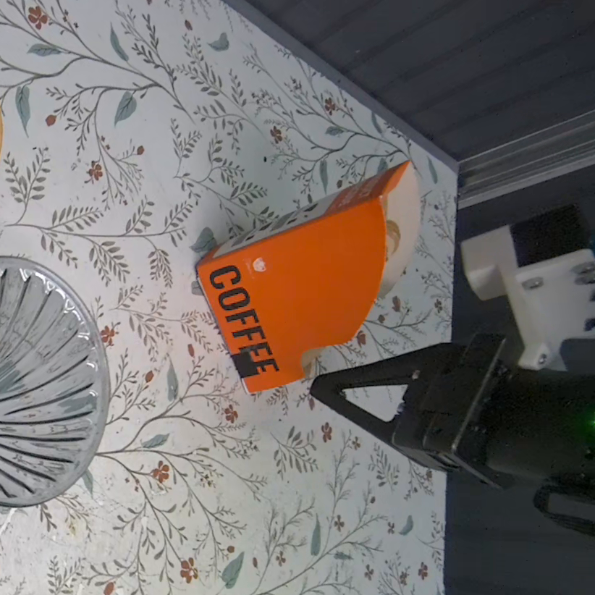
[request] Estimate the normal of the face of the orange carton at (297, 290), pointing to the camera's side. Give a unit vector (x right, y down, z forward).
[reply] x=-0.36, y=0.32, z=-0.88
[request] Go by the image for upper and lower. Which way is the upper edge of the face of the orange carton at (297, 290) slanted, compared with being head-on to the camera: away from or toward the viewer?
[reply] toward the viewer
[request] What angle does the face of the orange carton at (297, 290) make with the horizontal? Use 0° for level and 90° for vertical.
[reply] 88°
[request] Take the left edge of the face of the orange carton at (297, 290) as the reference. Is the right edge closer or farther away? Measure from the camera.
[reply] closer
